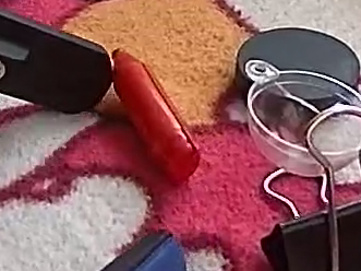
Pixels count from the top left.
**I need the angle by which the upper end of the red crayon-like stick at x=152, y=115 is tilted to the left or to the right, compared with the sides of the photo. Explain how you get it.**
Ends: upper x=117, y=50; lower x=188, y=178
Result: 29 deg left

